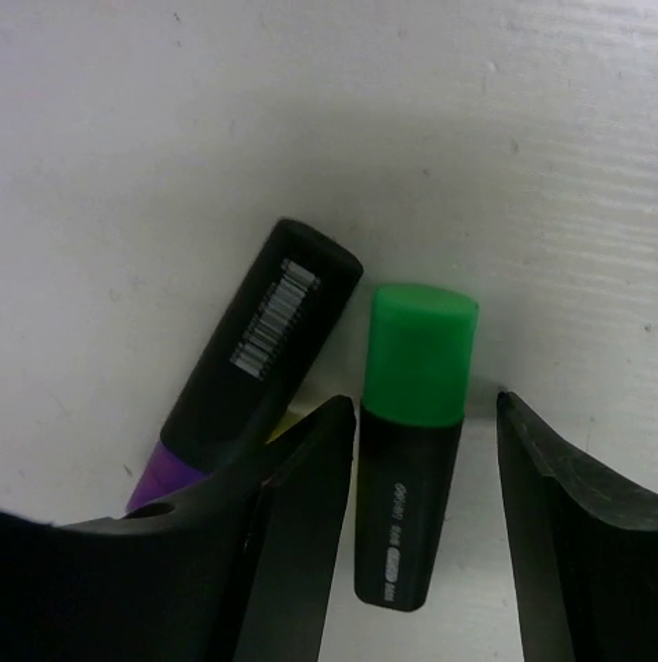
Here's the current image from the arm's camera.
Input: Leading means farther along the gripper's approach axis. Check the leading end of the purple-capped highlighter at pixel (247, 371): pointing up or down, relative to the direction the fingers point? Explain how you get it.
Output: Ends: upper (331, 239); lower (153, 521)
Axis, lower to upper (right, down, forward): [0.50, -0.76, -0.41]
Fingers: [0.13, -0.76, 0.63]
Result: Up
